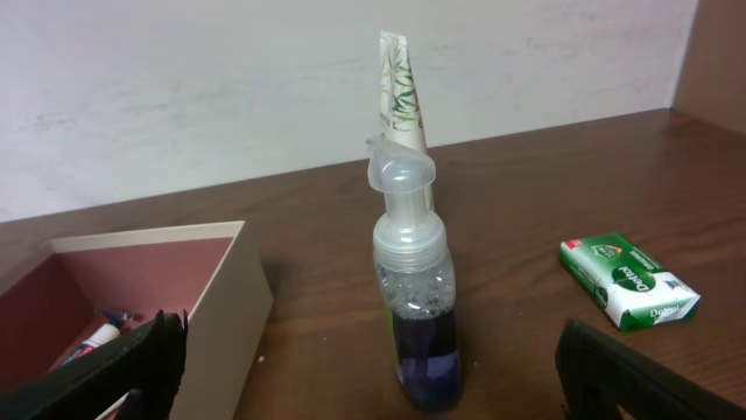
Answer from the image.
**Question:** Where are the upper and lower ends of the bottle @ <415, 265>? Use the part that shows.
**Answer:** <395, 133> and <436, 411>

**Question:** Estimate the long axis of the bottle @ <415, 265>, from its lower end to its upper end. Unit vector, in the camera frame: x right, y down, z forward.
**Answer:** (-0.16, -0.94, -0.30)

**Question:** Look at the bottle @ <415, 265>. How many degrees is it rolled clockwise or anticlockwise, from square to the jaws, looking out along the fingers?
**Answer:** 10 deg anticlockwise

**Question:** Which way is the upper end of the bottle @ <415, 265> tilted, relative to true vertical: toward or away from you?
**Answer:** Away

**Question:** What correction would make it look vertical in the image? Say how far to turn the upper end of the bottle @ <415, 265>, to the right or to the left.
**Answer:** Turn it 8 deg right

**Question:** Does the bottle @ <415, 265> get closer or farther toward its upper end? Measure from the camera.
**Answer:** Closer

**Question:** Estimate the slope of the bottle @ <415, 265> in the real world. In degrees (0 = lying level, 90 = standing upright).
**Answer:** 76 deg

